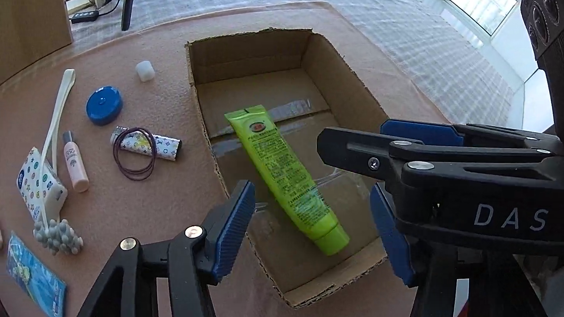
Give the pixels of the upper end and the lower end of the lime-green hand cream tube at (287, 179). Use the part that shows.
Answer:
(241, 104) and (337, 251)
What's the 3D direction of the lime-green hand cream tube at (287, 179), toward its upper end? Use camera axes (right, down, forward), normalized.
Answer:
(-0.53, -0.83, 0.19)
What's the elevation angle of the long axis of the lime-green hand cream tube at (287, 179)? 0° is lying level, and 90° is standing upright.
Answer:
6°
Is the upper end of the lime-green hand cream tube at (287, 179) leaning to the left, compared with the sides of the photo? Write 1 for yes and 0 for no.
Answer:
1
